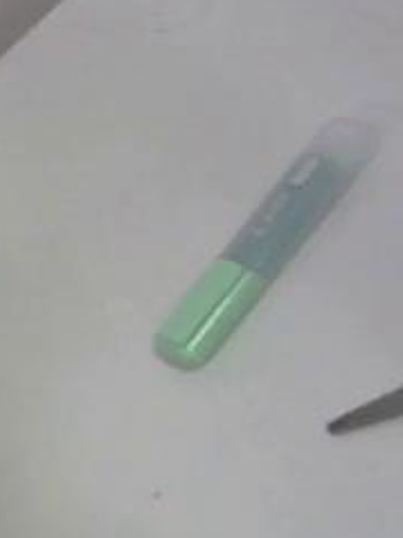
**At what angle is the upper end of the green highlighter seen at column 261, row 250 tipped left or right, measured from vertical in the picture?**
40° right

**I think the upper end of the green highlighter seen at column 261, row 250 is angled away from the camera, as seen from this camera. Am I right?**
Yes

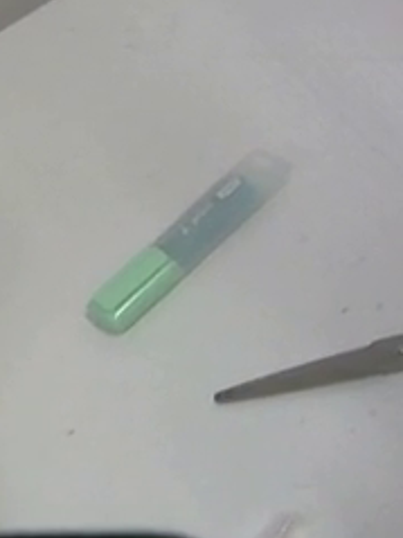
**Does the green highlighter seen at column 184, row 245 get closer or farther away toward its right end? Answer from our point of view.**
Farther away

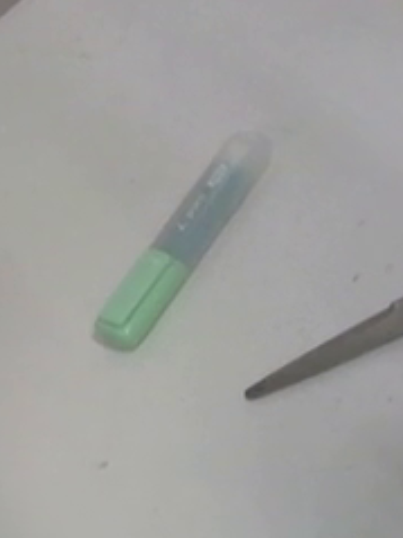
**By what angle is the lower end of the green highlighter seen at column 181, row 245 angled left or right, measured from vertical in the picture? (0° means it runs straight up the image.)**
36° left

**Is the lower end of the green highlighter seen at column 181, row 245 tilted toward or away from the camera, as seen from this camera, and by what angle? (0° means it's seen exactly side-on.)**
25° toward

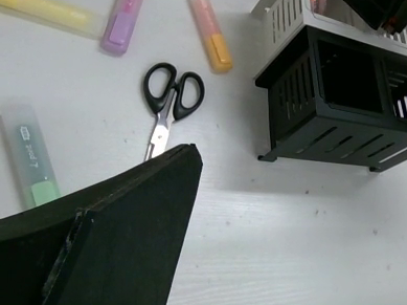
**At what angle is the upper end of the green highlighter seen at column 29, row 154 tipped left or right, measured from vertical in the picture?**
14° left

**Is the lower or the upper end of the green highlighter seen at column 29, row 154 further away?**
Upper

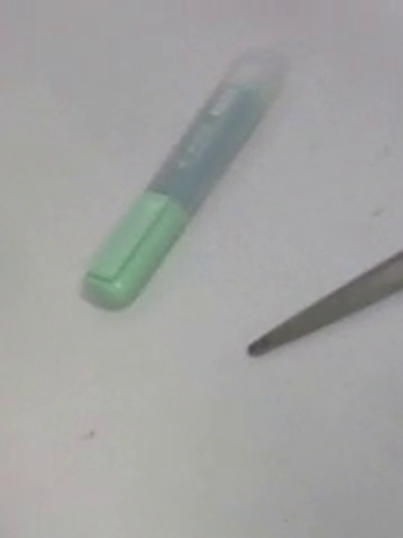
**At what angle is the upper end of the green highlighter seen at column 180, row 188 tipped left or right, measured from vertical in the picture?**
35° right

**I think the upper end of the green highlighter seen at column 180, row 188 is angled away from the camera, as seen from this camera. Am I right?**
Yes

